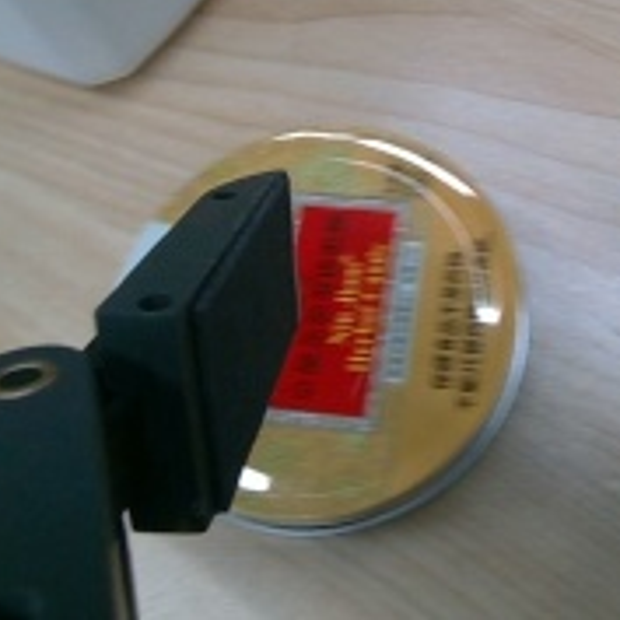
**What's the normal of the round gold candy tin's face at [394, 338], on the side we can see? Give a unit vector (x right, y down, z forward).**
x=-0.22, y=-0.34, z=-0.91

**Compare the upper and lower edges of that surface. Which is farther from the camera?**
Upper

